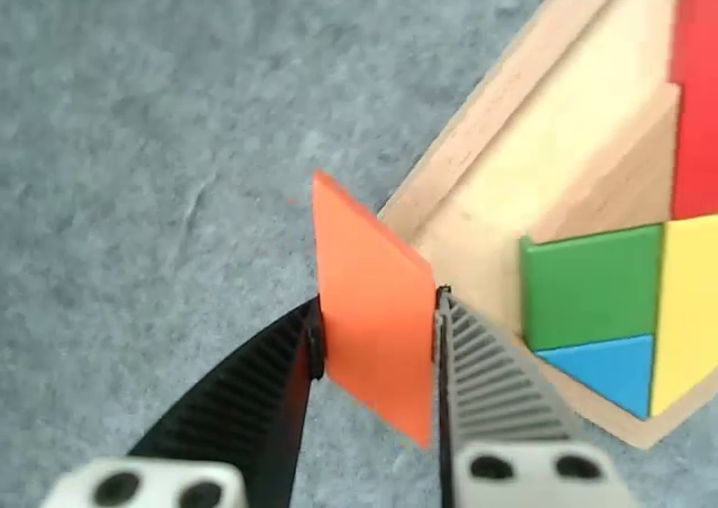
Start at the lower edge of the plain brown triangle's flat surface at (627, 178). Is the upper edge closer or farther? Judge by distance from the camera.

closer

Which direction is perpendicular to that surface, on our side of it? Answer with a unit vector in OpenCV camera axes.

[-0.02, 0.44, -0.90]

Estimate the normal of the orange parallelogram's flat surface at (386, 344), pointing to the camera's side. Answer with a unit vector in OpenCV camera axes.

[-0.31, 0.49, -0.82]

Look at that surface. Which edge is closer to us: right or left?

the right edge

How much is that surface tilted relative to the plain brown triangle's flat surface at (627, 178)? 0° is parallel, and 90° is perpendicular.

17°

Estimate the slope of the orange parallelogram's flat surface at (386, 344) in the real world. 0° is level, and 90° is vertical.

17°

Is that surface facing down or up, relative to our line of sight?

down

